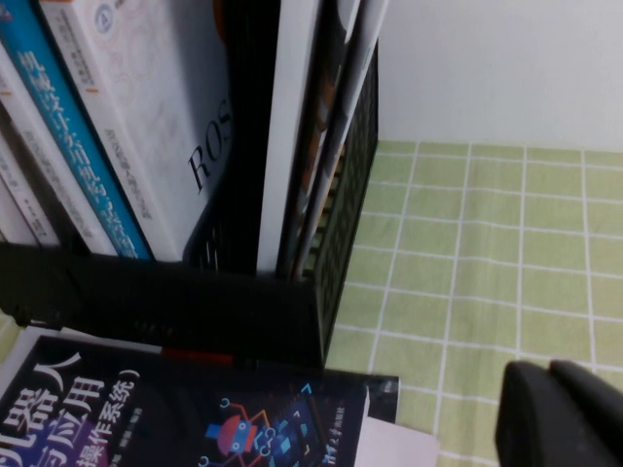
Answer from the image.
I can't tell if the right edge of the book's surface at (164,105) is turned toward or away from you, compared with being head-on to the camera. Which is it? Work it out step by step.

Normal (right, down, forward): x=0.96, y=0.12, z=-0.24
Result: Away

